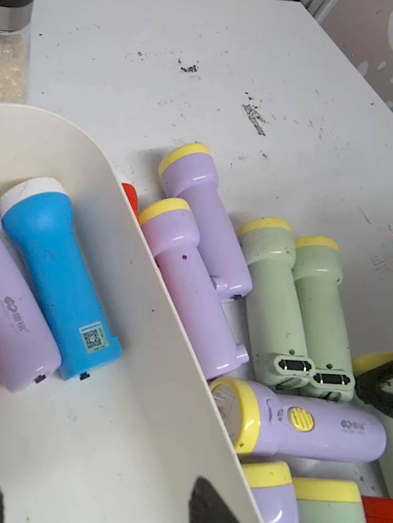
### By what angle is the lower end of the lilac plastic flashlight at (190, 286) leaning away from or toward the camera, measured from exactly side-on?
Toward by 11 degrees

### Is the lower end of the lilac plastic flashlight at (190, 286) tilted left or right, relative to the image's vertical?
Right

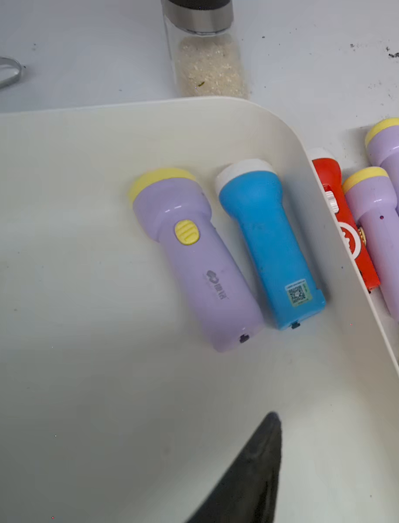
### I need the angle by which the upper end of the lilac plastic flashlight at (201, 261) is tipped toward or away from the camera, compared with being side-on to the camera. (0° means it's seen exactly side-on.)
Away by 24 degrees

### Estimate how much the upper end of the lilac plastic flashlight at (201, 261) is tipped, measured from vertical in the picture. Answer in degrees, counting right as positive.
-28

